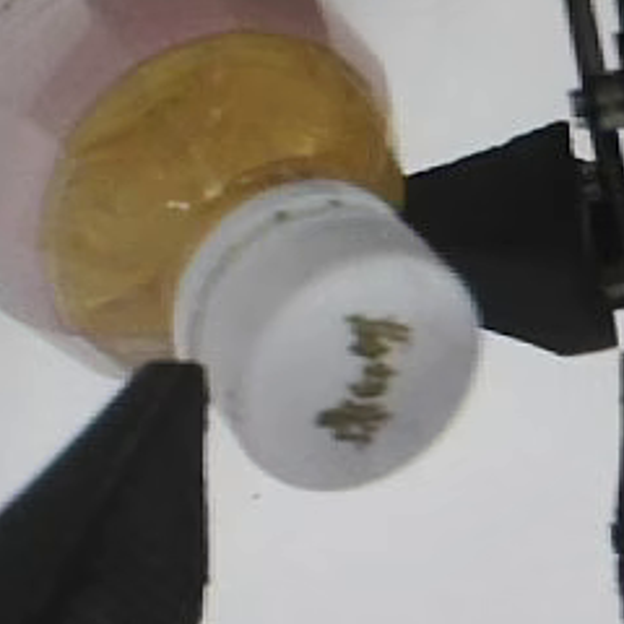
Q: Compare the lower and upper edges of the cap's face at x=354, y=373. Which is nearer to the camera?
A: The upper edge.
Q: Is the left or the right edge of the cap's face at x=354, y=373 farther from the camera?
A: The right edge.
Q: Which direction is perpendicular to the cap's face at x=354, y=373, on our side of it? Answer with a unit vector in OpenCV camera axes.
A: [0.36, 0.42, -0.83]
